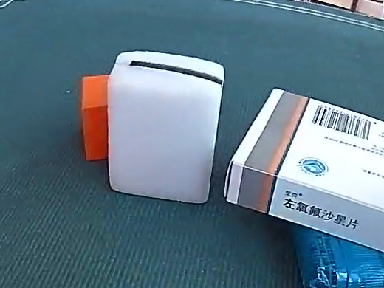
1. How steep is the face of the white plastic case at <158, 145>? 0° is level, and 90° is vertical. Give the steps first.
Normal (right, down, forward): [-0.13, 0.55, -0.82]
Up: [0.07, -0.81, -0.59]
Result: 89 degrees
